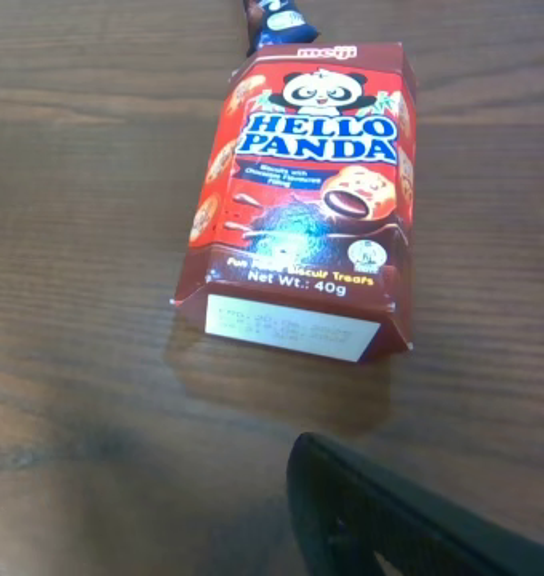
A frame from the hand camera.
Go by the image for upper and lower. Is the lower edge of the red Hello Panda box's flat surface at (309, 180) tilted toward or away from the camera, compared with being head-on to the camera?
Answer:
toward
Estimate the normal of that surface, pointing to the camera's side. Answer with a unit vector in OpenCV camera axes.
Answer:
x=0.11, y=-0.56, z=-0.82
